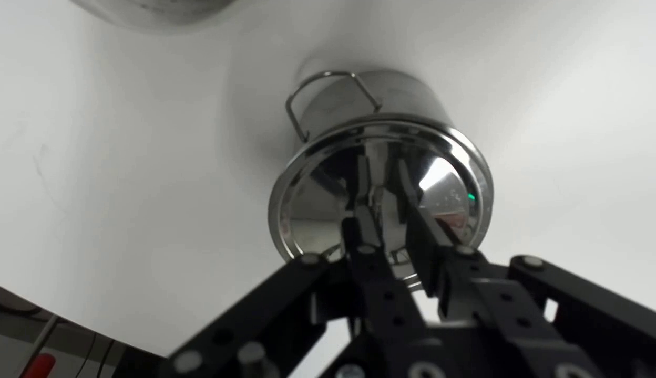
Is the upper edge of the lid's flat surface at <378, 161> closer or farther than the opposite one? closer
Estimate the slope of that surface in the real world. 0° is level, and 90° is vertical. 6°
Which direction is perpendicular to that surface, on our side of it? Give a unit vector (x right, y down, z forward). (0.00, 0.46, -0.89)
